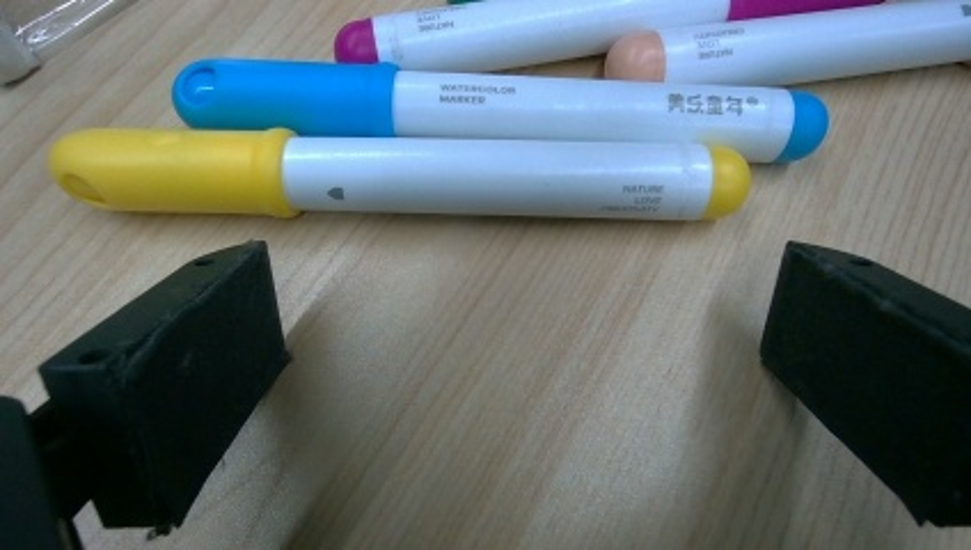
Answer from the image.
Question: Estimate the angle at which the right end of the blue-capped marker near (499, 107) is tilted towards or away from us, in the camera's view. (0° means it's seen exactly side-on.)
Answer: 2° away from us

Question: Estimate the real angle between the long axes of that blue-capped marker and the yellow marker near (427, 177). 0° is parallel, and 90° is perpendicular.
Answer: 1°

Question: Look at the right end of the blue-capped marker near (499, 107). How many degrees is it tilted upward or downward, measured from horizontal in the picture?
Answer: 3° downward

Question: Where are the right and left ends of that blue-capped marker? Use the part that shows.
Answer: (828, 123) and (173, 94)

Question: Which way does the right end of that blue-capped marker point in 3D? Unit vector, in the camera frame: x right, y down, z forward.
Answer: [1.00, 0.04, 0.01]

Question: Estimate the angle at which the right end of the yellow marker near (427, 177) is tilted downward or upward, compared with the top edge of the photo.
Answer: 1° downward

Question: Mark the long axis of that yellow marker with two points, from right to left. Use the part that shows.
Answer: (749, 186) and (51, 169)

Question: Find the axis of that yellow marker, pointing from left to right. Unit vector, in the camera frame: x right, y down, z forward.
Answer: [1.00, 0.02, 0.02]

